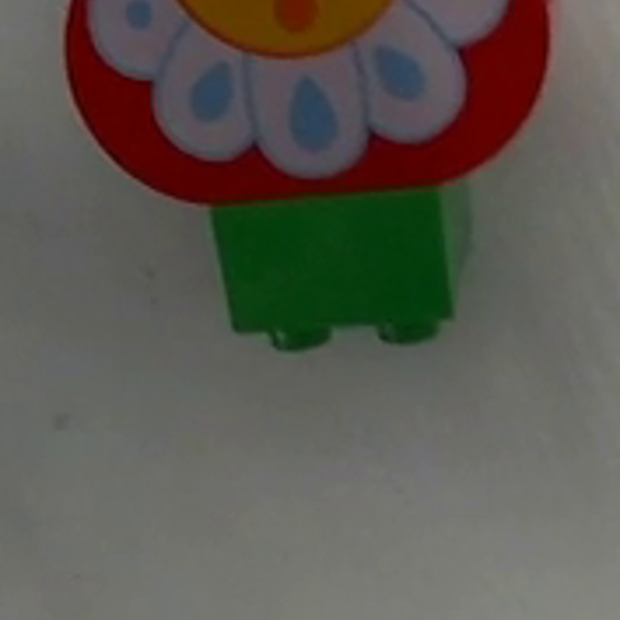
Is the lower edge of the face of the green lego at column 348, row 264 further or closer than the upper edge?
further
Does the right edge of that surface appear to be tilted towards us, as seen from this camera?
yes
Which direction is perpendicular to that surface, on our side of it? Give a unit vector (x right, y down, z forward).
(-0.18, 0.39, -0.90)
